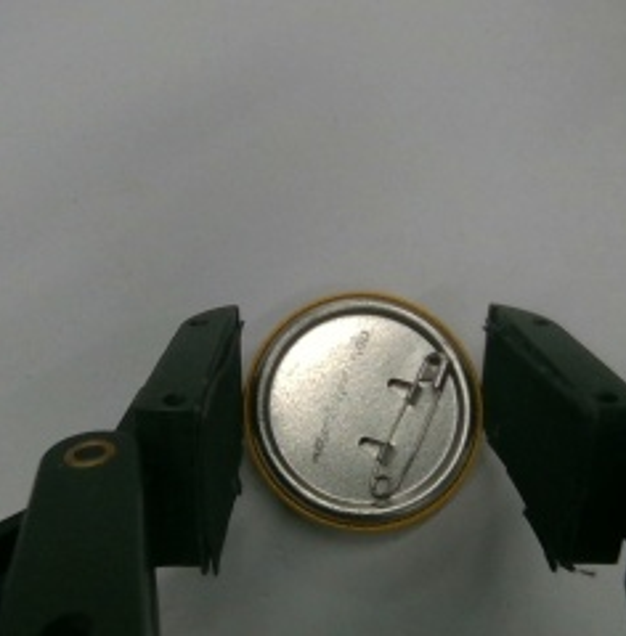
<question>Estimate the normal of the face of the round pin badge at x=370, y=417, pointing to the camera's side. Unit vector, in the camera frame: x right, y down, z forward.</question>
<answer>[0.03, -0.33, -0.94]</answer>
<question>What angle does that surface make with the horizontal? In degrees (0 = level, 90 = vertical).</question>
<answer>2 deg</answer>
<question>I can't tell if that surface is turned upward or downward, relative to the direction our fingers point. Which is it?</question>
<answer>upward</answer>
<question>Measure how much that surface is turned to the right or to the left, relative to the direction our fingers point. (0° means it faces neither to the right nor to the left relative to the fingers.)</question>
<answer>to the right by 1 deg</answer>
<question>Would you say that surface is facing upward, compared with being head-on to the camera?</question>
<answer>yes</answer>
